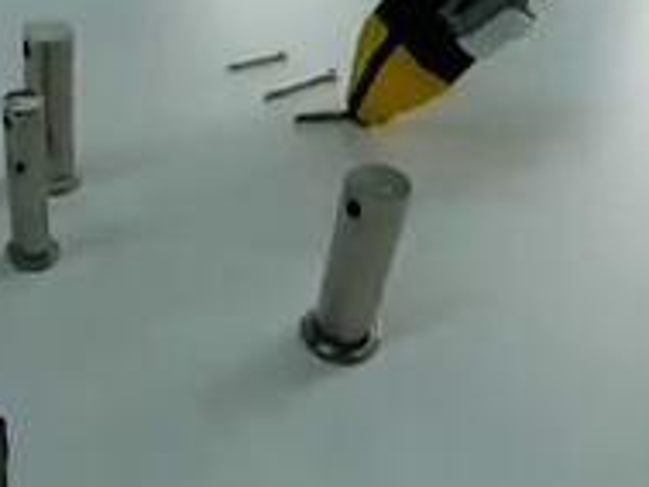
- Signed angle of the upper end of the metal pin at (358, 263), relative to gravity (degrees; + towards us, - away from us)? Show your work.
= Ends: upper (383, 164); lower (332, 361)
Axis, lower to upper (right, down, forward): (0.17, -0.76, -0.63)
Up: (0.18, -0.75, -0.64)
Result: 0
